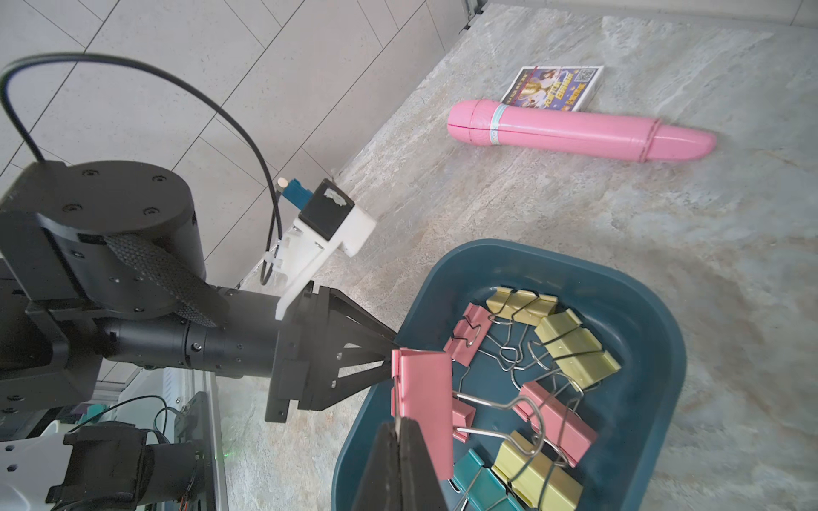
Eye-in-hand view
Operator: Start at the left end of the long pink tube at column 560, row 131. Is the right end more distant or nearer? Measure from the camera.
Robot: Nearer
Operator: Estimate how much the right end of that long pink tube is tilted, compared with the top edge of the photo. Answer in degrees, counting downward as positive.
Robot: 7
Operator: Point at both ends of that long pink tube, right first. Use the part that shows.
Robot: column 711, row 151 and column 448, row 117
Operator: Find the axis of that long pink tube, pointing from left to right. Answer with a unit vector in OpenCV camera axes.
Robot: (0.75, 0.36, -0.56)
